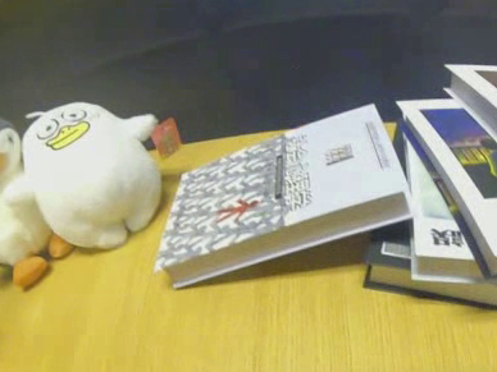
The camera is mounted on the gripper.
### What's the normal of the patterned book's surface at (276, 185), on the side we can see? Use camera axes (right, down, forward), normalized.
(-0.50, -0.71, -0.50)

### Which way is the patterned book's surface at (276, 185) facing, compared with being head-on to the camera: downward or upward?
upward

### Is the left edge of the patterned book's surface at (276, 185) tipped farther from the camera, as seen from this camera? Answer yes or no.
yes

